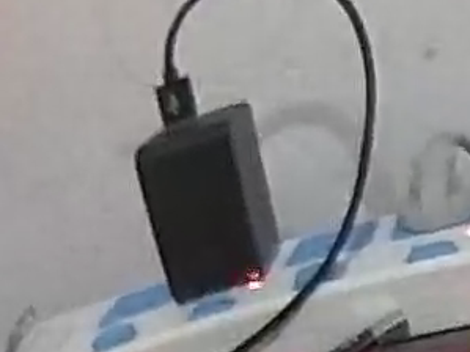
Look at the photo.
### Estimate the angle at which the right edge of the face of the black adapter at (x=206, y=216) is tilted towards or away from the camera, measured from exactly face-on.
towards the camera by 8°

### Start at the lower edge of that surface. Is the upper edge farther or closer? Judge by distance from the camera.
closer

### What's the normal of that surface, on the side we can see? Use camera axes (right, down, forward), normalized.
[-0.11, 0.27, -0.96]

